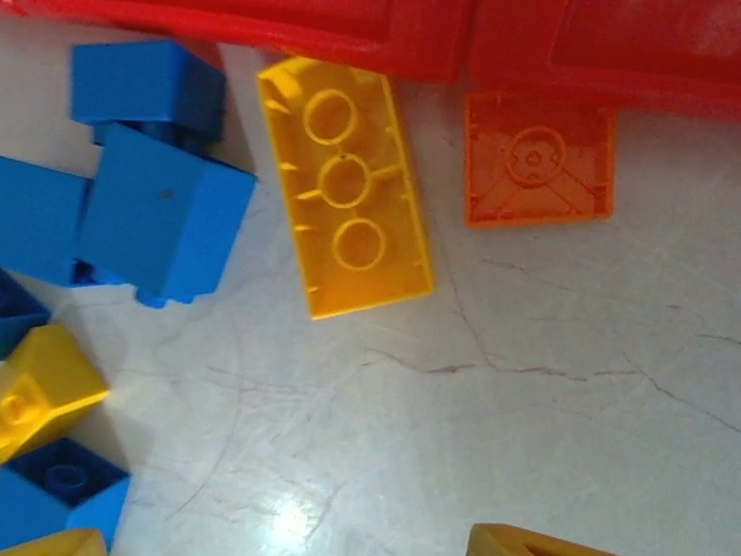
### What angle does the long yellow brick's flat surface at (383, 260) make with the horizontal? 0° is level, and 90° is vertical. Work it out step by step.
Normal (right, down, forward): x=-0.25, y=-0.04, z=-0.97
Up: x=-0.20, y=0.04, z=-0.98
Result: 5 degrees

